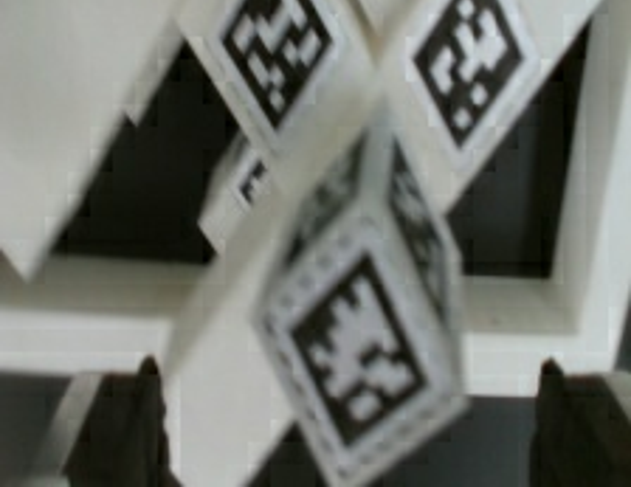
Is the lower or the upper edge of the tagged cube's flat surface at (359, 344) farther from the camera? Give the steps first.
Normal (right, down, forward): x=-0.21, y=0.48, z=-0.85
Result: the lower edge
